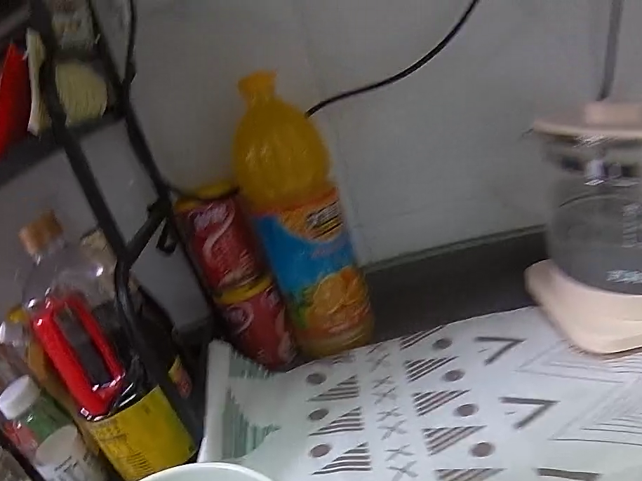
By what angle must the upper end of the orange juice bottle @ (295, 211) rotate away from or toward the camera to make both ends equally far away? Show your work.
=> Ends: upper (251, 73); lower (340, 352)
Axis, lower to upper (right, down, forward): x=-0.28, y=-0.92, z=-0.26
Result: turn it away from the camera by 12 degrees
